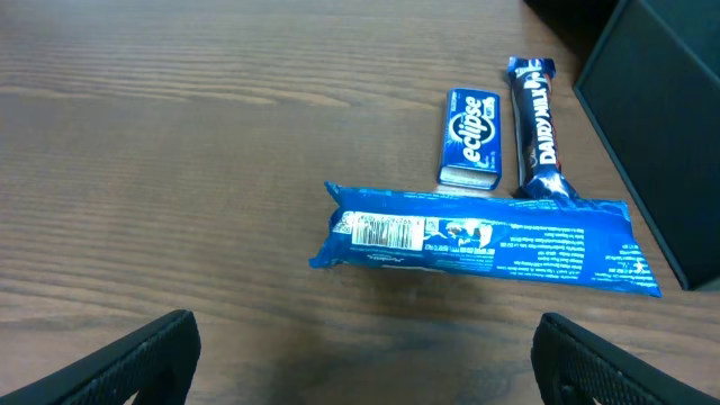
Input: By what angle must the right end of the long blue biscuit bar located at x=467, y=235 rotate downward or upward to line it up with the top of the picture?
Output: turn it 5 deg up
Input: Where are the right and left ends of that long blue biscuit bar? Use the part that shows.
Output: x=662, y=253 and x=313, y=221
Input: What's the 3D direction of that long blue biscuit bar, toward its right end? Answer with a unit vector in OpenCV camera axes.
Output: (0.99, 0.09, -0.05)
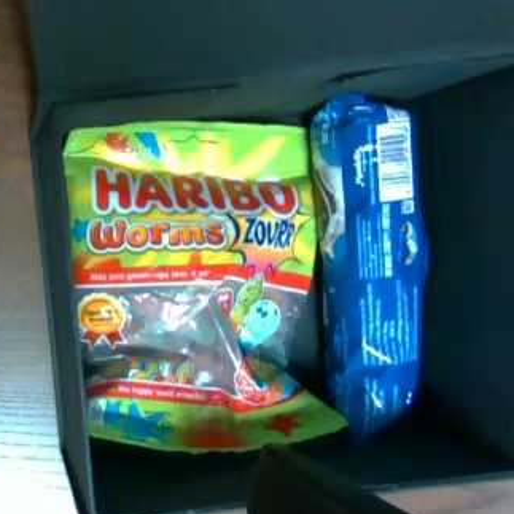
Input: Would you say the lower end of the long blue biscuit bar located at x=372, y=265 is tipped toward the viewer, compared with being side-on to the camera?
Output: no
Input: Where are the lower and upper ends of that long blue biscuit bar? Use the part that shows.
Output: x=380, y=440 and x=363, y=90
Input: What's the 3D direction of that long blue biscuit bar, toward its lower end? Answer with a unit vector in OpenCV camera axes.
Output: (0.08, 0.99, 0.12)
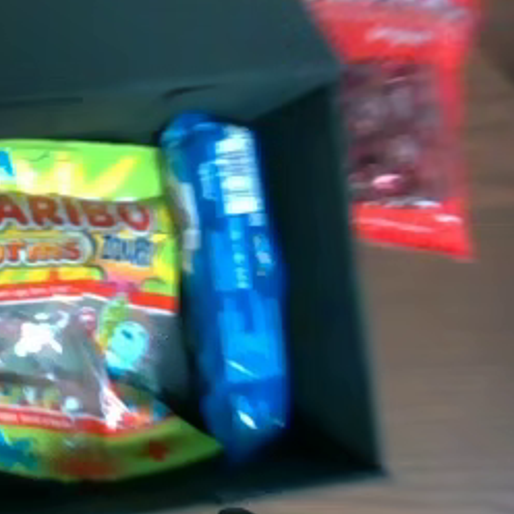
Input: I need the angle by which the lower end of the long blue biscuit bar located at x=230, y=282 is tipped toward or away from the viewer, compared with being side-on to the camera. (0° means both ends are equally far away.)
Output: 3 deg away
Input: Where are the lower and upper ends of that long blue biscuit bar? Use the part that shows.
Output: x=256, y=458 and x=203, y=110
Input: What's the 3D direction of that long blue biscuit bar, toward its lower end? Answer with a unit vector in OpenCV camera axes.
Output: (0.15, 0.99, 0.02)
